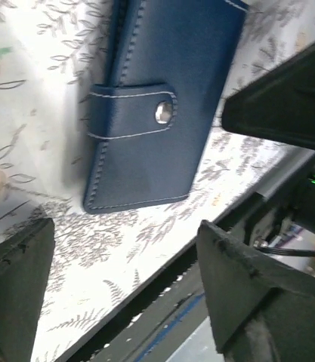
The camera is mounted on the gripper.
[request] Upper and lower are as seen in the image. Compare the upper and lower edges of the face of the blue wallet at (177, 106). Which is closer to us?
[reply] upper
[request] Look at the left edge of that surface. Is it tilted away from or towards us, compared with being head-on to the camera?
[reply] towards
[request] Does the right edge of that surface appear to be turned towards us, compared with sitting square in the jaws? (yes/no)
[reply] no
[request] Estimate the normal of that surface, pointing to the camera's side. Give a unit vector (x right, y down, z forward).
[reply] [0.64, 0.43, -0.64]
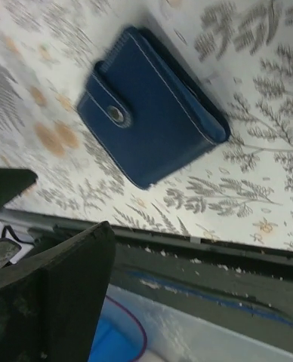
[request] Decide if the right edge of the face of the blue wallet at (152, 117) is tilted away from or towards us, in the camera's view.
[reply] towards
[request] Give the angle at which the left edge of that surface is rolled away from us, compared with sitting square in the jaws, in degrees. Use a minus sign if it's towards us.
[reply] 33
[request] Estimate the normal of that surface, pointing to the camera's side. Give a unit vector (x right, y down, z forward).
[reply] [-0.64, 0.61, -0.47]
